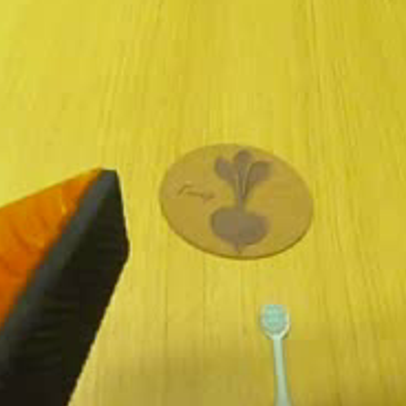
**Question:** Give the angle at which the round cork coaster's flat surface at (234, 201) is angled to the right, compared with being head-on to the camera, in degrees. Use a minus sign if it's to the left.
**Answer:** 13

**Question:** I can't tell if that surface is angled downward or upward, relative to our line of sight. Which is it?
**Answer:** Upward.

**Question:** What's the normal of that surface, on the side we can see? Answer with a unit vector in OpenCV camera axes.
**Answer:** (0.16, -0.49, -0.86)

